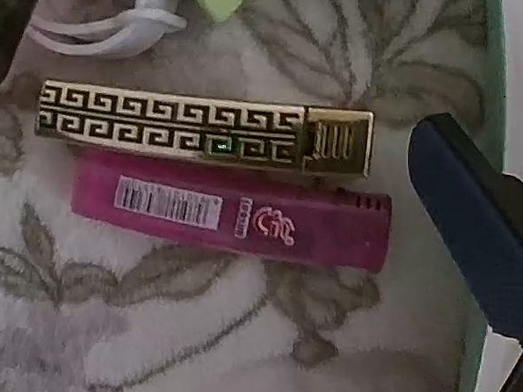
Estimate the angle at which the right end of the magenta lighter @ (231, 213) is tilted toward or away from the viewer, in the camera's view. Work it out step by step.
Ends: right (389, 236); left (75, 175)
Axis, left to right (right, down, forward): (0.98, 0.19, -0.04)
Result: 5 degrees toward
